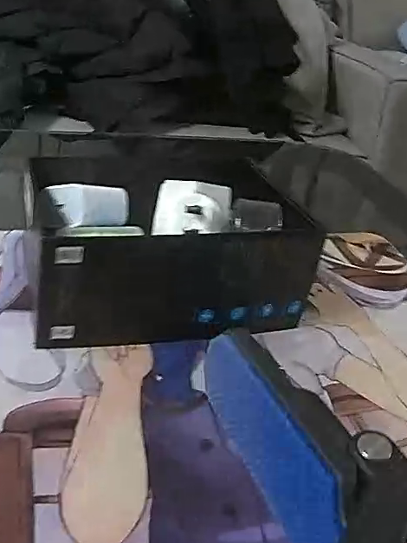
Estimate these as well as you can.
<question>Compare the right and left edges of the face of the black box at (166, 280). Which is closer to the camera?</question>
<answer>Left</answer>
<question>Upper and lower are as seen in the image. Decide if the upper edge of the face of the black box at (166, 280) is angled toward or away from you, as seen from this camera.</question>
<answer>Toward</answer>
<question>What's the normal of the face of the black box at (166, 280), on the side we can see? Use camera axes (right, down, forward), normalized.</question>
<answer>(0.34, 0.54, -0.77)</answer>
